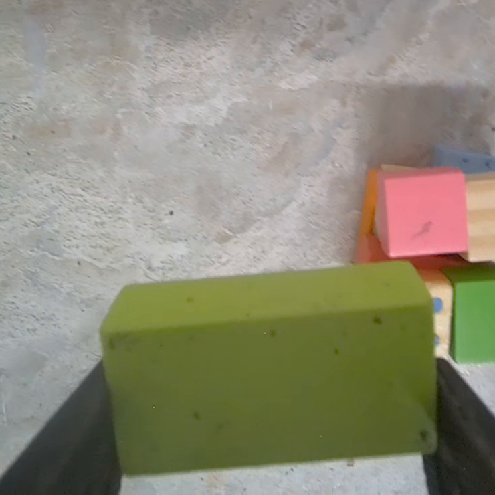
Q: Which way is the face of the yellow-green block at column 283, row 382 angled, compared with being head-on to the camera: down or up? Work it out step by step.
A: Normal (right, down, forward): (-0.08, 0.37, -0.93)
Result: Down
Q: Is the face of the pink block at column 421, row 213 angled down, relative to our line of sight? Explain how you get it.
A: Normal (right, down, forward): (-0.05, 0.30, -0.95)
Result: Yes
